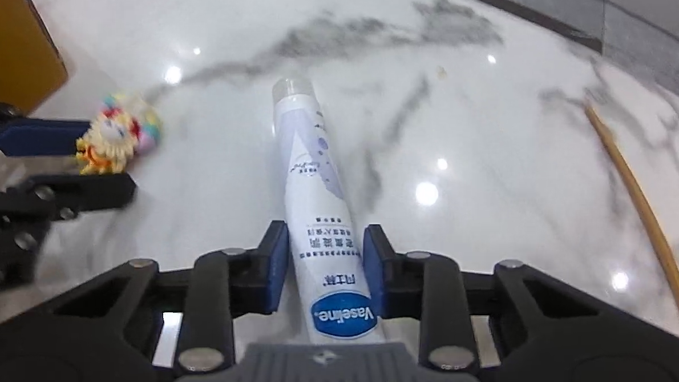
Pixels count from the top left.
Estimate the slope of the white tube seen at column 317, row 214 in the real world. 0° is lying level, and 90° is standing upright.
7 degrees
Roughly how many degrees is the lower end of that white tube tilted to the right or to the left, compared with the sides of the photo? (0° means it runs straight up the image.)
right by 11 degrees
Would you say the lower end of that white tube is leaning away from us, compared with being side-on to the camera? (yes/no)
no
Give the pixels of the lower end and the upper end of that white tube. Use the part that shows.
column 343, row 349 and column 292, row 77
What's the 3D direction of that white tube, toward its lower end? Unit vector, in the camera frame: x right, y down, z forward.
[0.19, 0.80, -0.57]
